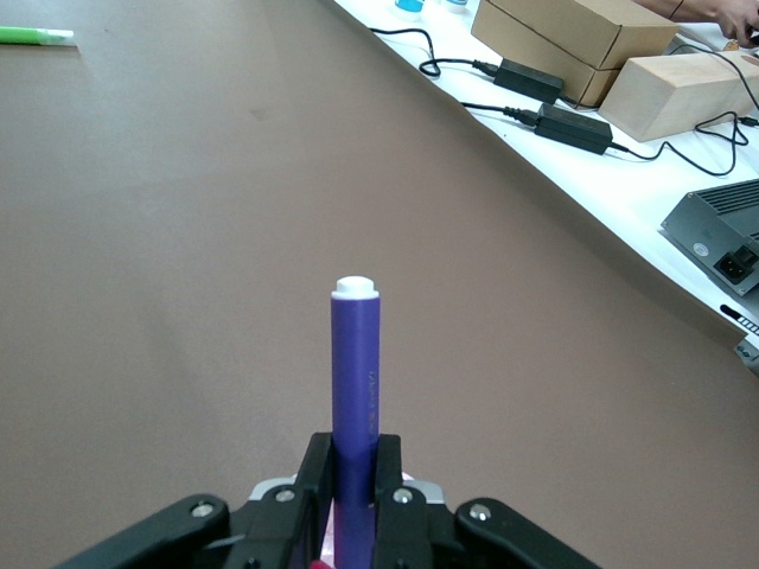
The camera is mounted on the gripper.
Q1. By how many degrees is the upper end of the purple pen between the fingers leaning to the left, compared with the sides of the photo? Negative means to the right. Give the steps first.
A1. Ends: upper (356, 276); lower (353, 568)
Result: -1

